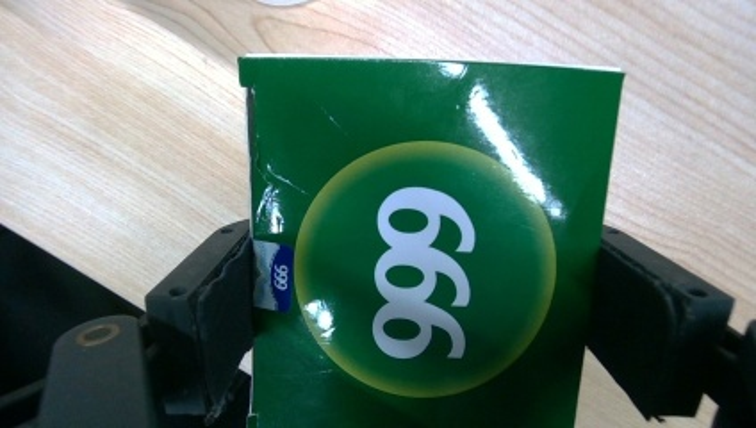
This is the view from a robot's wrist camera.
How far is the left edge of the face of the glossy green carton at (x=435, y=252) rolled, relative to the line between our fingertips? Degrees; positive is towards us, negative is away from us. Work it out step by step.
Normal (right, down, forward): x=-0.03, y=0.16, z=-0.99
Line between the fingertips: x=1.00, y=0.01, z=0.01
Result: -2
